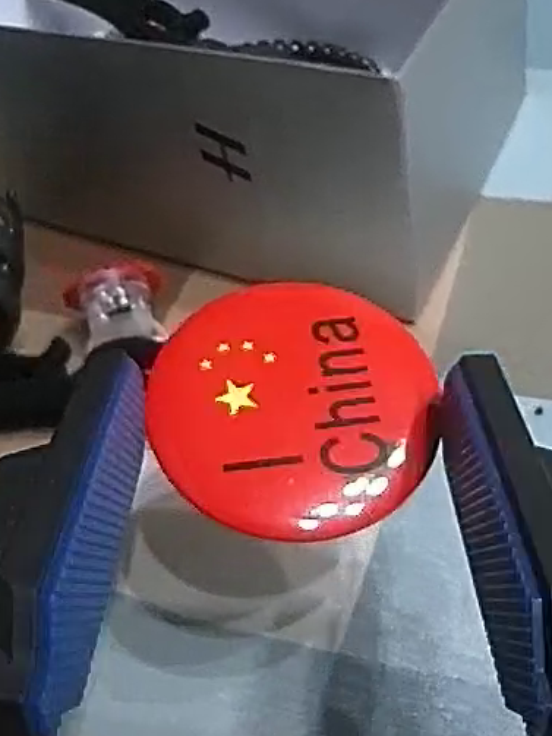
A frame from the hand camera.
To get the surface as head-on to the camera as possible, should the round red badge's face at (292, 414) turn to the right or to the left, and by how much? turn it 2° to the left
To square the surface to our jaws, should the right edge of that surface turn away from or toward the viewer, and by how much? turn it 1° toward the viewer
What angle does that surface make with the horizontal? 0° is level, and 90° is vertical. 14°
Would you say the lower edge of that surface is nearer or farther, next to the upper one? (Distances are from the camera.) nearer
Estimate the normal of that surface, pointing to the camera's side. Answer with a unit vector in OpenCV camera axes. (0.01, -0.49, -0.87)
